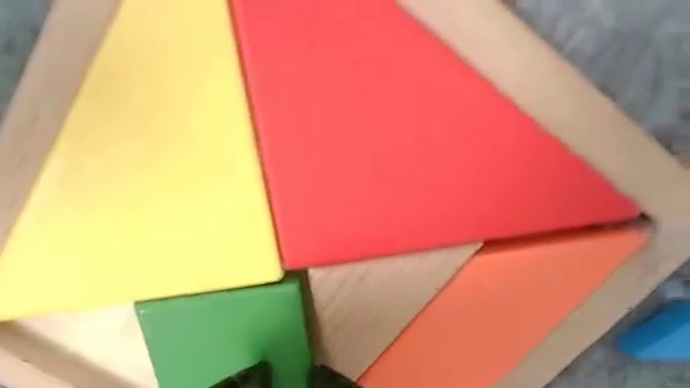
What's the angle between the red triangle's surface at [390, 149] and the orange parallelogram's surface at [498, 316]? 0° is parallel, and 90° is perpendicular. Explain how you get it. Normal (right, down, forward): x=-0.01, y=0.29, z=-0.96
Other normal: x=-0.01, y=0.30, z=-0.95
Result: 1 degree
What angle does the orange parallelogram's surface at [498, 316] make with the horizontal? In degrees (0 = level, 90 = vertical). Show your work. Normal (right, down, forward): x=-0.01, y=0.30, z=-0.95
Up: x=0.05, y=0.31, z=-0.95
Result: 4 degrees
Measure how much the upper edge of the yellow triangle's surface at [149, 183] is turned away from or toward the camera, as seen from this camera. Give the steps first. Normal (right, down, forward): x=0.03, y=0.28, z=-0.96
Result: toward by 16 degrees
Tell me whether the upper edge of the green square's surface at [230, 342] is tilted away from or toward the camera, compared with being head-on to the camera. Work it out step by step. Normal (right, down, forward): x=0.00, y=0.27, z=-0.96
Result: toward
